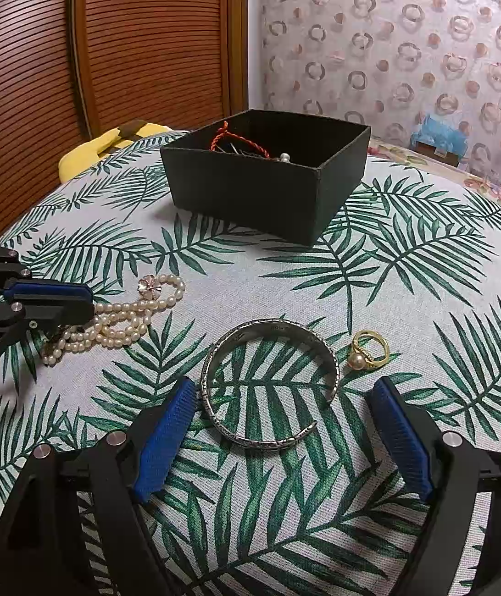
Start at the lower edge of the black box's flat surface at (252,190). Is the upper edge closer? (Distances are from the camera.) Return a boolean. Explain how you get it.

Normal (right, down, forward): [-0.53, 0.69, -0.50]
Result: True

